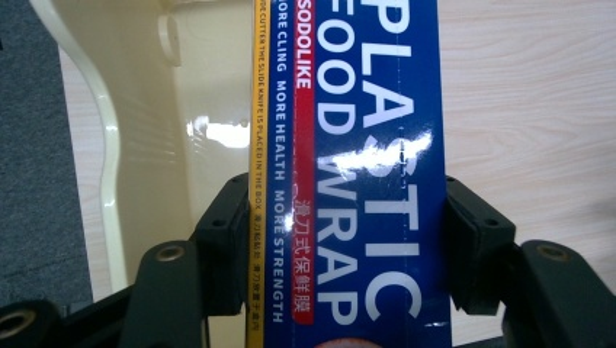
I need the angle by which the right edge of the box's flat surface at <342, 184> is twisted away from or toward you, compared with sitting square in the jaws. away by 3°
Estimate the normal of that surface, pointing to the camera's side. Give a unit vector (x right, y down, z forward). [0.05, -0.12, -0.99]
